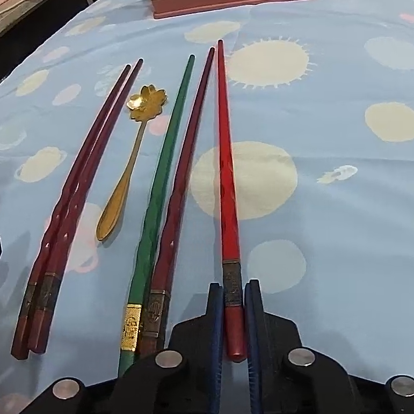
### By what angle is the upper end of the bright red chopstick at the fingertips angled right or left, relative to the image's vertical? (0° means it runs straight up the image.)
Left by 3 degrees

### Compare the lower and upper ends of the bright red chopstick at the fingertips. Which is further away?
Upper

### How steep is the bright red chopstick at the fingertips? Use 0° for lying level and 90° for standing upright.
1 degree

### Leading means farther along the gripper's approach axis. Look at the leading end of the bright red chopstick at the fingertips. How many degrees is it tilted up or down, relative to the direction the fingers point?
Up by 38 degrees

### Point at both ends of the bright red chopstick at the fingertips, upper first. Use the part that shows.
(219, 40) and (237, 362)

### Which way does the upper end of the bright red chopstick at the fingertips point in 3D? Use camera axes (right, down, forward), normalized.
(-0.01, -0.79, 0.61)

